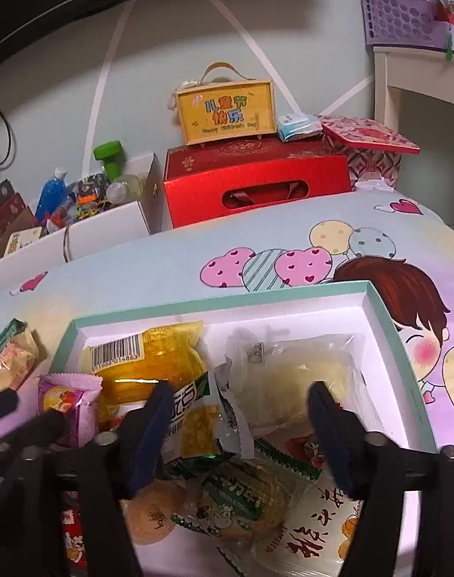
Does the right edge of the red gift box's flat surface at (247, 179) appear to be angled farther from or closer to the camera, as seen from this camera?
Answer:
Farther.
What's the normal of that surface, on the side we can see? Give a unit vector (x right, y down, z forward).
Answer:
(0.11, 0.35, -0.93)
